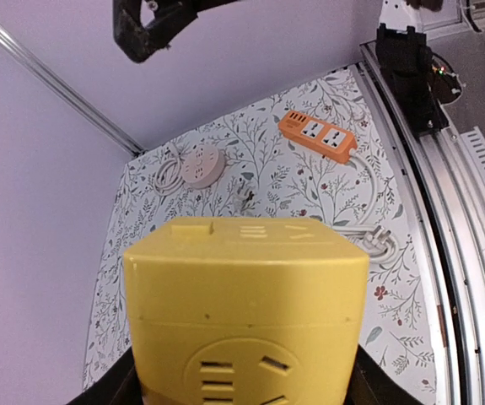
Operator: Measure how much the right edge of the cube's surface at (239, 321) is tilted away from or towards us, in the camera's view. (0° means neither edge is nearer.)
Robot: Towards by 2 deg
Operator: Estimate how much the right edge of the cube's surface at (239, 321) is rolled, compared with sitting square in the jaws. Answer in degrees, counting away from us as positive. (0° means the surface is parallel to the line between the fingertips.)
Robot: -1
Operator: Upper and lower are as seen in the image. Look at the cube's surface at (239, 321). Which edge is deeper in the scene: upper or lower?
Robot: Lower
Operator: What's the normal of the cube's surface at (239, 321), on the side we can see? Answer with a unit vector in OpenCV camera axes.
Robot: [-0.02, 0.09, -1.00]
